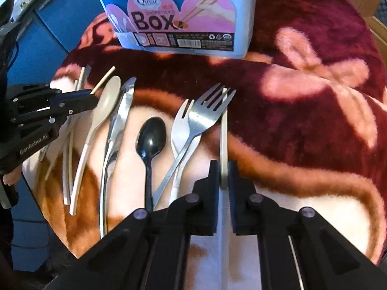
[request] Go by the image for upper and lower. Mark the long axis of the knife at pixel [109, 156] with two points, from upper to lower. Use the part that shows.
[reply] [134, 77] and [101, 238]
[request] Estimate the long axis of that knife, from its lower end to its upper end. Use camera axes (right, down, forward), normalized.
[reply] [0.15, -0.96, 0.22]
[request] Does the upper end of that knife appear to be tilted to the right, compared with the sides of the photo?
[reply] Yes
